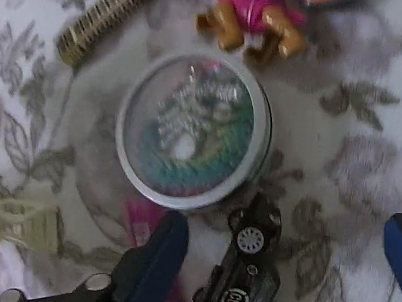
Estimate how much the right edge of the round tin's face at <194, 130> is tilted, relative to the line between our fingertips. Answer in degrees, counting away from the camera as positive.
-10
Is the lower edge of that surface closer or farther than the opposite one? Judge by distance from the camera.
Closer
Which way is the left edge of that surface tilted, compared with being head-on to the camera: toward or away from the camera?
Away
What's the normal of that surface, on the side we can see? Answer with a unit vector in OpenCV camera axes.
(-0.40, -0.20, -0.89)
